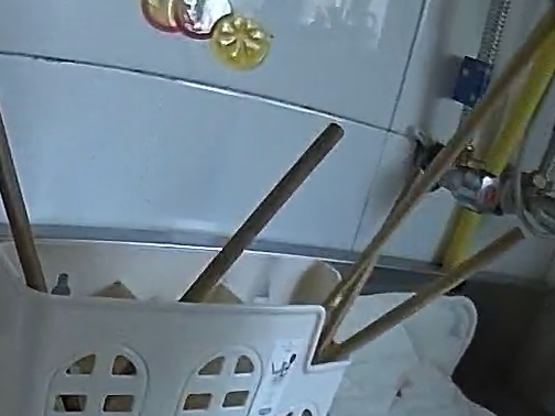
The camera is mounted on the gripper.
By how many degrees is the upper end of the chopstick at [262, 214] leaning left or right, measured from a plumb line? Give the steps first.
Ends: upper [340, 125]; lower [185, 305]
Axis, lower to upper (right, down, forward): (0.65, -0.76, 0.03)
Up: (0.28, -0.94, -0.21)
Result: right by 25°

